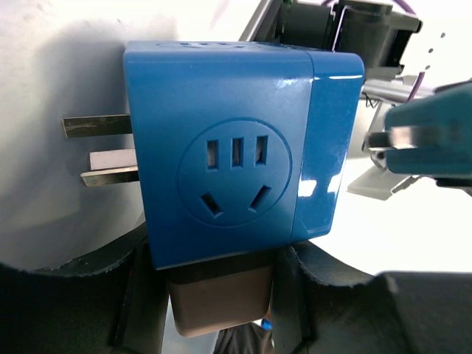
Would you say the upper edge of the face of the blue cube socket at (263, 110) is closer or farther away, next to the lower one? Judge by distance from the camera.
closer
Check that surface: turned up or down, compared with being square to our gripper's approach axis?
up
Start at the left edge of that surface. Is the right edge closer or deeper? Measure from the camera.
deeper
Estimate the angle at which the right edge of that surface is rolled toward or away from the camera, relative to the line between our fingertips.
away from the camera by 19°
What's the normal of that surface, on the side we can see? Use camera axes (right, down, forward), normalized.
[0.31, 0.42, -0.85]
